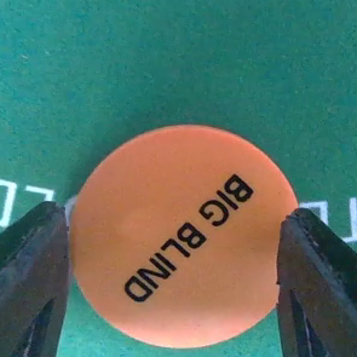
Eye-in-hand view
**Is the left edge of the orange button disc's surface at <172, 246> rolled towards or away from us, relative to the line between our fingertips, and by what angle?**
2 degrees towards

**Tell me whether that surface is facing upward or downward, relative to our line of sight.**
down

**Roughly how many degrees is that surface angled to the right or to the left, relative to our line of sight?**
1 degree right

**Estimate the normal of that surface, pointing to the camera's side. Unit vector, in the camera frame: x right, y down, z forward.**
(0.03, 0.29, -0.96)

